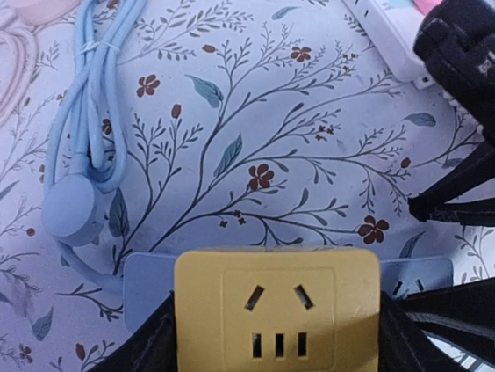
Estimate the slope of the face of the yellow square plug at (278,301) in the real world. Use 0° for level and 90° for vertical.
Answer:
1°
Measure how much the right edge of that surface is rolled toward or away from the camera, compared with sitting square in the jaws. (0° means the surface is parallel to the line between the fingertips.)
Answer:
away by 4°
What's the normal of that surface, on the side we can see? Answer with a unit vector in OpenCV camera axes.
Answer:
(-0.05, -0.16, -0.99)
